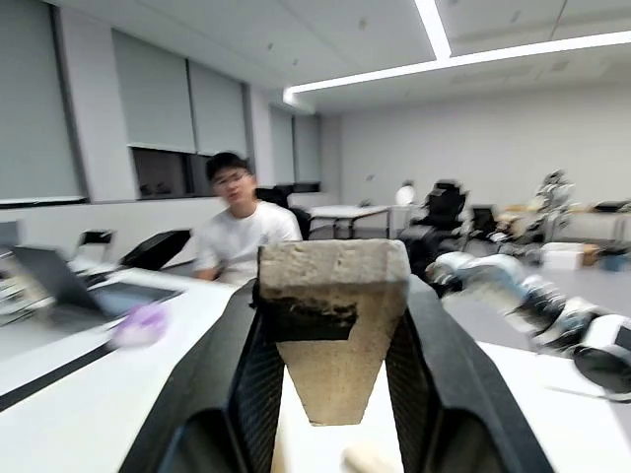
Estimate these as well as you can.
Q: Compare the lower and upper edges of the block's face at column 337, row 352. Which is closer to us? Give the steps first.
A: Normal (right, down, forward): [0.01, 0.68, -0.74]
Result: upper
